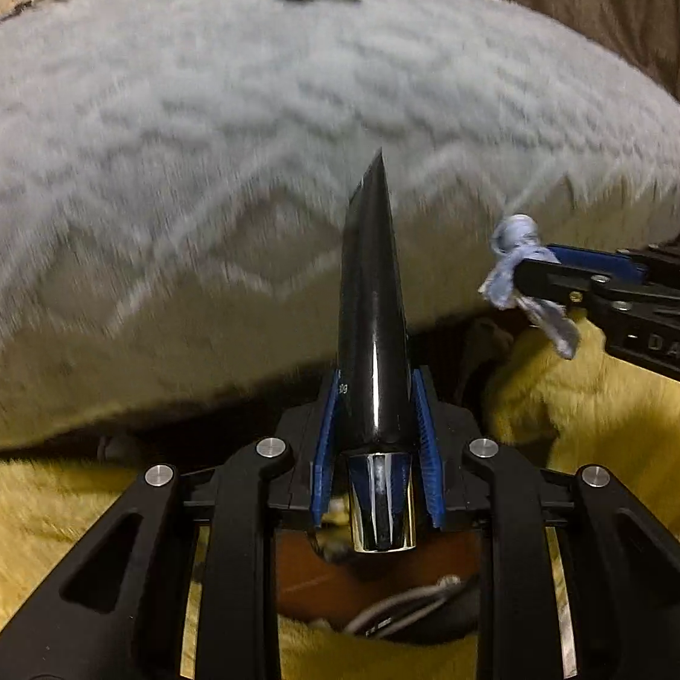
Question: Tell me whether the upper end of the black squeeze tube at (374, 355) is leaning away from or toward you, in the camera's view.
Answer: away

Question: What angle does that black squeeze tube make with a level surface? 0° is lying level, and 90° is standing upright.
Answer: 1°

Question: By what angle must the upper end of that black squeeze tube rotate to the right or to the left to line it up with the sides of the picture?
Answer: turn it 3° right

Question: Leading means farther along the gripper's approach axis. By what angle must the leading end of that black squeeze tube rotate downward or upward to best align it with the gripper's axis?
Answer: turn it 40° down

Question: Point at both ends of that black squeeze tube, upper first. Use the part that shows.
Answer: (365, 154) and (385, 554)

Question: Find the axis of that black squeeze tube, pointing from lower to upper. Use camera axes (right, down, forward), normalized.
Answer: x=0.00, y=-0.89, z=0.45

